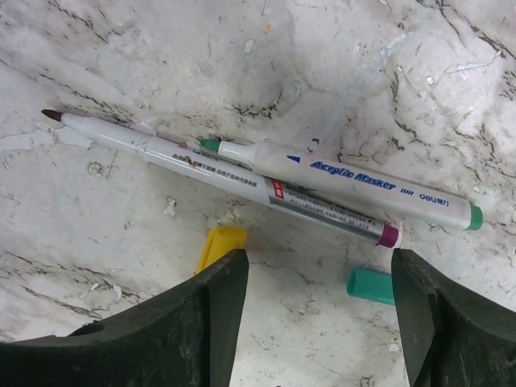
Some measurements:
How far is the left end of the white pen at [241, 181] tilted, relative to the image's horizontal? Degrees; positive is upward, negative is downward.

20

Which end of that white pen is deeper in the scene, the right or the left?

left

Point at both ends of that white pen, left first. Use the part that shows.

[42, 110] and [398, 238]

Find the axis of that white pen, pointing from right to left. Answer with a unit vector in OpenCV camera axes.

[-0.94, -0.34, 0.09]

